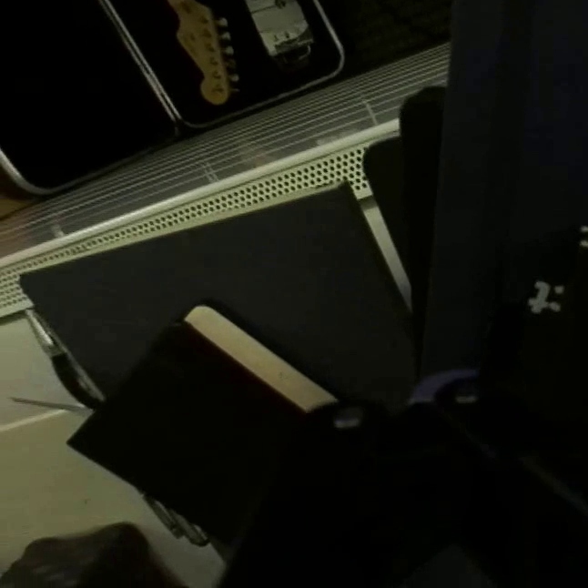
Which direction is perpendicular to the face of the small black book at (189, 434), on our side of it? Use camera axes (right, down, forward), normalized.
[-0.39, 0.47, -0.79]
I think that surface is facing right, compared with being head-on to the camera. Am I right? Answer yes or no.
No
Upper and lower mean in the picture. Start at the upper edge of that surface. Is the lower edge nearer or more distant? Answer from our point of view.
More distant
